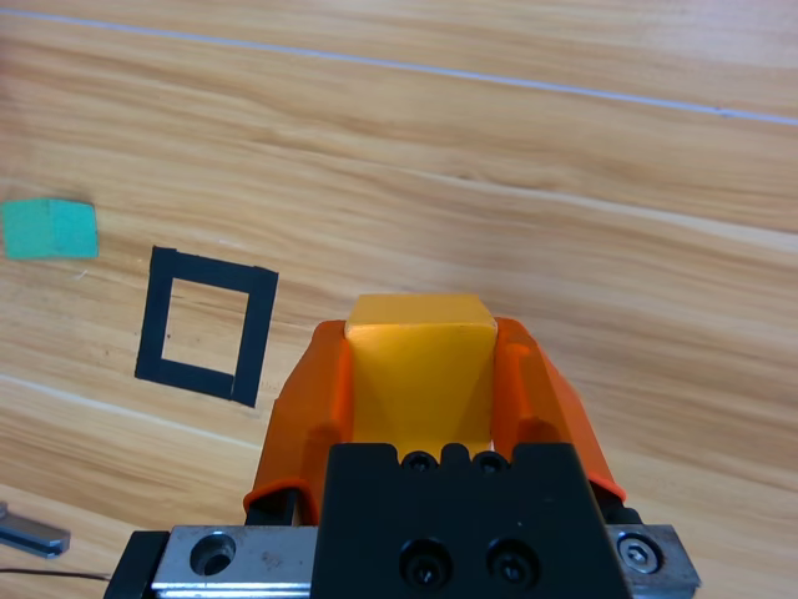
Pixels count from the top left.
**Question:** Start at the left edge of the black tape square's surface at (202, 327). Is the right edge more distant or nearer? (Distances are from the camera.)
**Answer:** Nearer

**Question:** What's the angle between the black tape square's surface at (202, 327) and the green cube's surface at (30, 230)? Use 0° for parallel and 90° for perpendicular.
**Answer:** 0°

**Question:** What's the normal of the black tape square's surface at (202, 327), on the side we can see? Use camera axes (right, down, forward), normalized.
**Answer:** x=-0.16, y=0.05, z=-0.99

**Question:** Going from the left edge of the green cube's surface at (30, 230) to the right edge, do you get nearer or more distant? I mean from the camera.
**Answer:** Nearer

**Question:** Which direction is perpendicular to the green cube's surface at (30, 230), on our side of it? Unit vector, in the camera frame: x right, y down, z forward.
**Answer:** x=-0.16, y=0.05, z=-0.99

